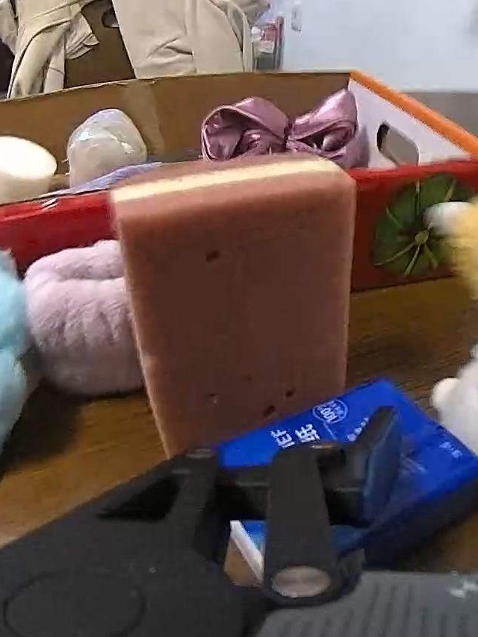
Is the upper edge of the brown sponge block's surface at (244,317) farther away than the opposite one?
No.
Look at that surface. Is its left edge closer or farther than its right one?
Closer.
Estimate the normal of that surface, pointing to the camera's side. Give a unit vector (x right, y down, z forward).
(0.29, 0.54, -0.79)
